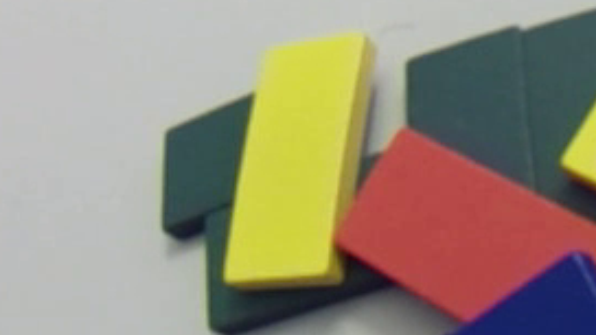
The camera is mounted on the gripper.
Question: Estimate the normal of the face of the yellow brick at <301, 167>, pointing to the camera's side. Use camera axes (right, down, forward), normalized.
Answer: x=-0.53, y=-0.35, z=-0.77

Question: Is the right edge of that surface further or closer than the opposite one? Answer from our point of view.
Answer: Closer

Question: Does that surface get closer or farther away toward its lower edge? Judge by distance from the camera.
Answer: Closer

